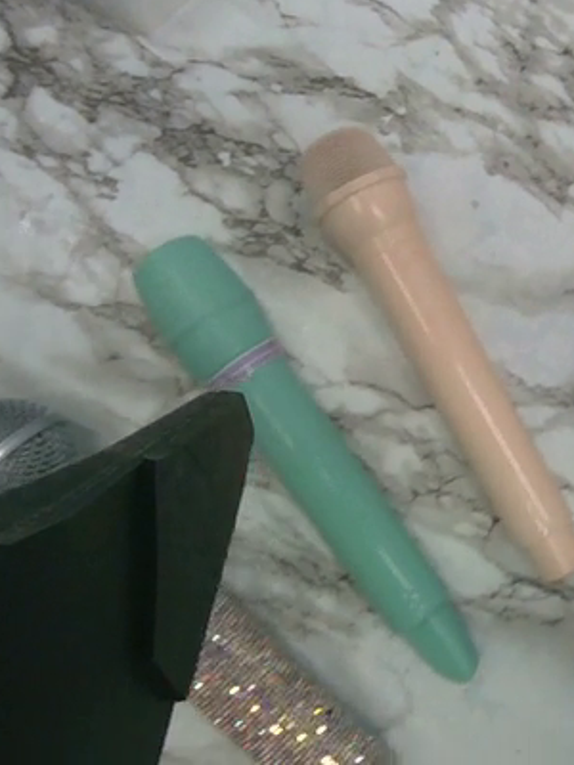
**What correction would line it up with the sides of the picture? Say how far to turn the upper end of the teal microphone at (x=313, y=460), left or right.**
turn it right by 35 degrees

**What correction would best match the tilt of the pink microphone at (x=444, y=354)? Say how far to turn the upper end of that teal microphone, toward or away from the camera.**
turn it toward the camera by 3 degrees

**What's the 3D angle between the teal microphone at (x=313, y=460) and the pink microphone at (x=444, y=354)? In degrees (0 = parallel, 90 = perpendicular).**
5 degrees

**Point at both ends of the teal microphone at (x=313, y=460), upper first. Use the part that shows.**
(x=165, y=244) and (x=466, y=680)

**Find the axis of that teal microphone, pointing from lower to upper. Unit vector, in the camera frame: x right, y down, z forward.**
(-0.56, -0.83, 0.05)

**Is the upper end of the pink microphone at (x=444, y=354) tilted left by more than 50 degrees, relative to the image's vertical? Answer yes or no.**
no

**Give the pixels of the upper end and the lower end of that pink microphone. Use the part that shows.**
(x=322, y=137) and (x=569, y=574)

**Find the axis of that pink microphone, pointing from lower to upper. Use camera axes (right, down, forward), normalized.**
(-0.49, -0.87, -0.01)

